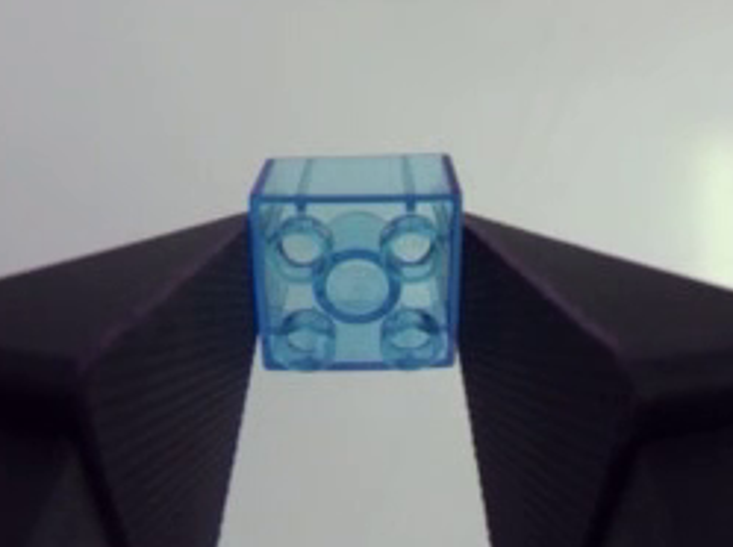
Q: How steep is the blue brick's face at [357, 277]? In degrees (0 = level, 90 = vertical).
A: 24°
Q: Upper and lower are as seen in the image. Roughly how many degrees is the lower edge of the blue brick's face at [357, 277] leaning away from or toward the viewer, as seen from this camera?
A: 25° away
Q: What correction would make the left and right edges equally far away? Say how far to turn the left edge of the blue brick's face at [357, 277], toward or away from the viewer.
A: turn it 1° toward the viewer
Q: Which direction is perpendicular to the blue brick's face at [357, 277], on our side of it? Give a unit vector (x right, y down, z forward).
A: x=0.00, y=0.41, z=-0.91
